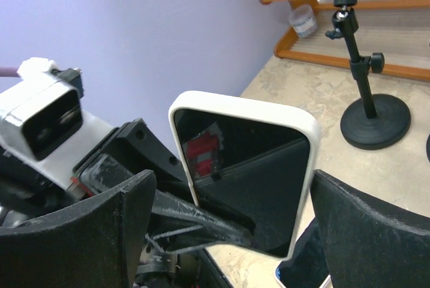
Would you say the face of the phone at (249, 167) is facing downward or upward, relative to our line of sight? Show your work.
Normal (right, down, forward): (-0.40, 0.67, -0.62)
Result: downward
